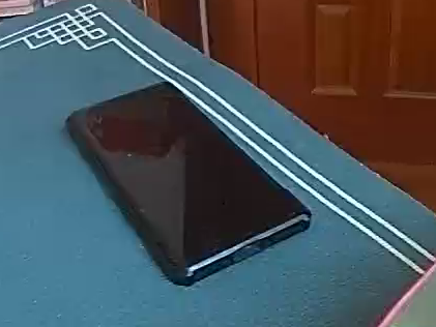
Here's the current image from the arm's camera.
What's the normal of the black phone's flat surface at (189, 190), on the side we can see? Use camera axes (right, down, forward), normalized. (-0.07, -0.81, -0.59)
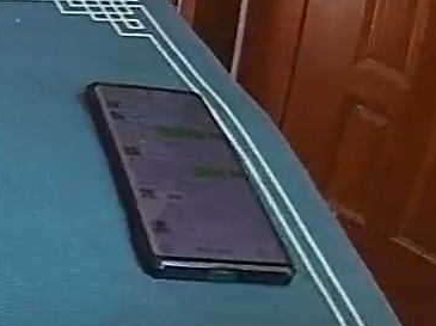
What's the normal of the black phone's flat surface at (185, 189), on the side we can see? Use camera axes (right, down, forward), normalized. (0.27, -0.83, -0.48)
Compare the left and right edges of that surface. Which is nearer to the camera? Left.
